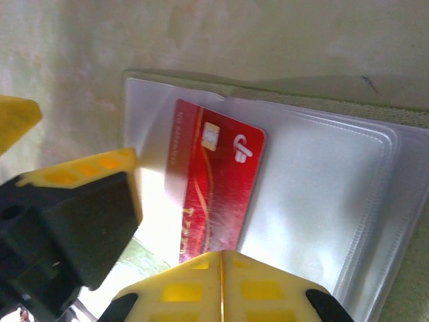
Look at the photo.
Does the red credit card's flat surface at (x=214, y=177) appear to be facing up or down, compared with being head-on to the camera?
Down
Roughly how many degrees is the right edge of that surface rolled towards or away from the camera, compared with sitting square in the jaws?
Towards the camera by 35 deg
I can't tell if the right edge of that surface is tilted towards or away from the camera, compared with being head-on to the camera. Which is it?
Towards the camera
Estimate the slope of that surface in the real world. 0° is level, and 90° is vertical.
1 deg
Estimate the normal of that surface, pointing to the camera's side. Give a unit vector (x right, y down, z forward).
(-0.58, 0.17, -0.80)
